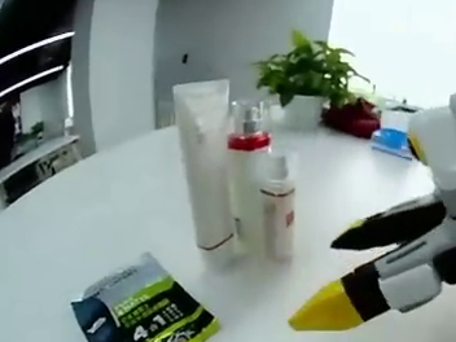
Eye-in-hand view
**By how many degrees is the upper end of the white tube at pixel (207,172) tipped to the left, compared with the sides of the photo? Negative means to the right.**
6

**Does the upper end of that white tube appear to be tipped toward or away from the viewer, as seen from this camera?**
Toward.

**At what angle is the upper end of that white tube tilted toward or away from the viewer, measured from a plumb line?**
1° away.

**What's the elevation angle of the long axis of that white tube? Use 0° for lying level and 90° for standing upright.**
88°.

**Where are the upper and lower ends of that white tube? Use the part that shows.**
(201,81) and (221,265)

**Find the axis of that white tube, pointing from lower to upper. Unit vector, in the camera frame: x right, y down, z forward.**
[-0.09, -0.94, -0.32]

